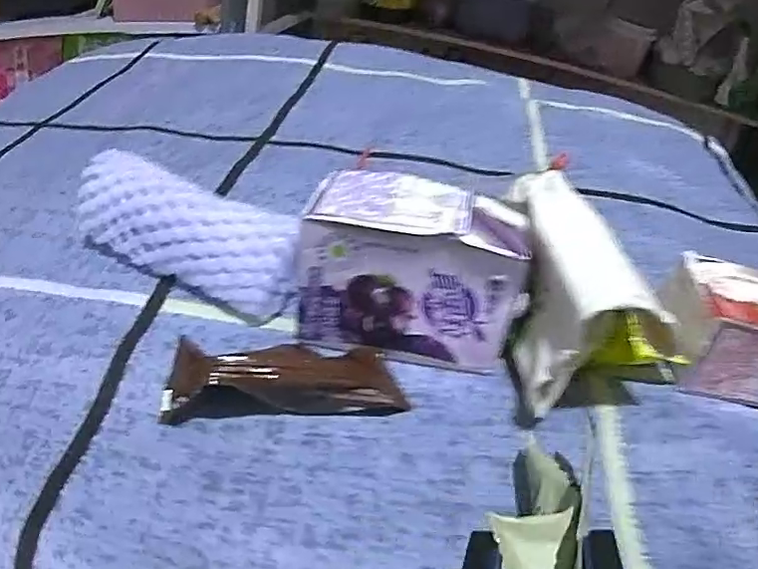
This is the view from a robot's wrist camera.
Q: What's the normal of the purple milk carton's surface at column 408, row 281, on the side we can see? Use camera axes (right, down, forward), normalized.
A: [-0.12, 0.54, -0.84]
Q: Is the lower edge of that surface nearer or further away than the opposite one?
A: further away
